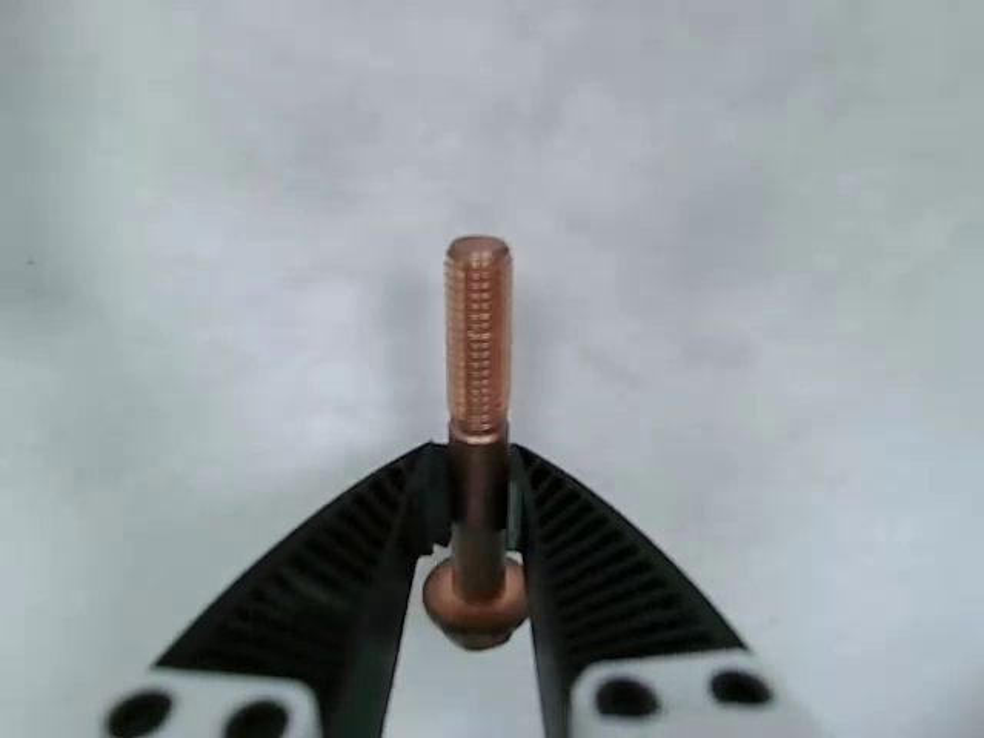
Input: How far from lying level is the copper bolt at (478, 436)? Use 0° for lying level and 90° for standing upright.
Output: 0°
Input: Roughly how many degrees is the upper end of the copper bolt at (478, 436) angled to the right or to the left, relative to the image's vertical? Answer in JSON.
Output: {"direction": "right", "degrees": 1}
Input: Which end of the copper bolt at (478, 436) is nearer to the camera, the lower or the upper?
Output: upper
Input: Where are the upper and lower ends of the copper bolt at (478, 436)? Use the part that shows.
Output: (480, 237) and (476, 648)
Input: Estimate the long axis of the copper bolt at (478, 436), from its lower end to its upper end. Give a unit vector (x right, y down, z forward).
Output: x=0.02, y=-0.91, z=-0.41
